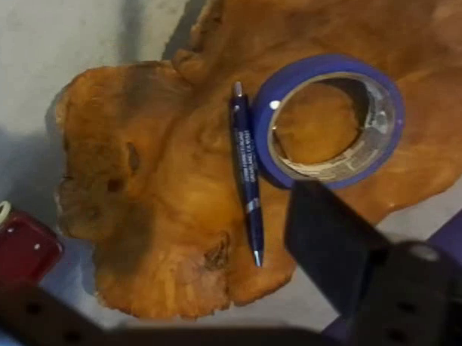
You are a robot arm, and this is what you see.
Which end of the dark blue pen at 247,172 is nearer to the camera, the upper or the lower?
the upper end
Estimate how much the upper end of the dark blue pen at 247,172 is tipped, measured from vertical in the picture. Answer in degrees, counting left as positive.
8
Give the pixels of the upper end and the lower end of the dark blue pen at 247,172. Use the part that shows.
235,82 and 259,266
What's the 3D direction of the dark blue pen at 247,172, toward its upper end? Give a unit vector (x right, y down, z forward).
[-0.11, -0.89, -0.44]
